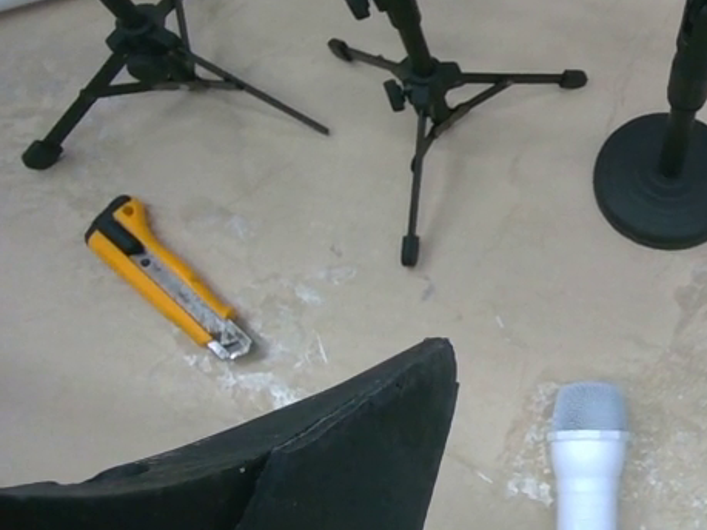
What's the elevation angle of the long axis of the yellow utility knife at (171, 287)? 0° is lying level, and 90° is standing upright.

4 degrees

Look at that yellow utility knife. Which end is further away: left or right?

Left

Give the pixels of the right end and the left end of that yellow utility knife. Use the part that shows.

(244, 355) and (90, 212)

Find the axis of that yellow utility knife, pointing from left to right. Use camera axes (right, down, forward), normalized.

[0.66, 0.63, -0.40]

